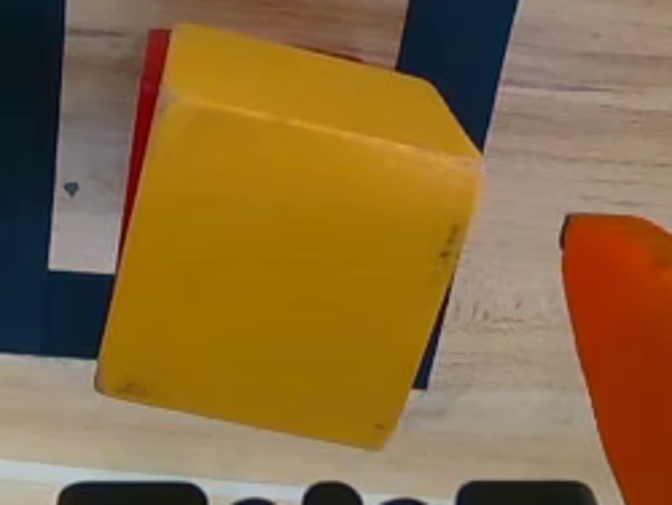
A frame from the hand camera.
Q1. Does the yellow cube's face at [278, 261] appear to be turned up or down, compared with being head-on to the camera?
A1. Down

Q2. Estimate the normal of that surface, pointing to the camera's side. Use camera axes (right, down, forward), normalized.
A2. [0.09, 0.40, -0.91]

